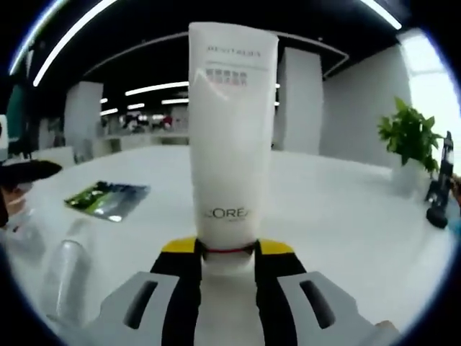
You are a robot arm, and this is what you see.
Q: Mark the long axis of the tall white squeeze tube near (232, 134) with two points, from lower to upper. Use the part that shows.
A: (228, 251) and (235, 20)
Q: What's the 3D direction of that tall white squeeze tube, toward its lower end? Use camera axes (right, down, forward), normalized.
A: [-0.03, 0.97, 0.25]
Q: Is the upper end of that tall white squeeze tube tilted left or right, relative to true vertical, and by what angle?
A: Left by 1 degree.
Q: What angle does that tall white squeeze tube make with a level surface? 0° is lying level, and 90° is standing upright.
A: 88 degrees.
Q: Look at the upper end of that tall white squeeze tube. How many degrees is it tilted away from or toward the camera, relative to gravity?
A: Away by 2 degrees.
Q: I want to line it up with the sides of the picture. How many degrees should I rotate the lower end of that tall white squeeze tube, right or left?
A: Turn it right by 2 degrees.
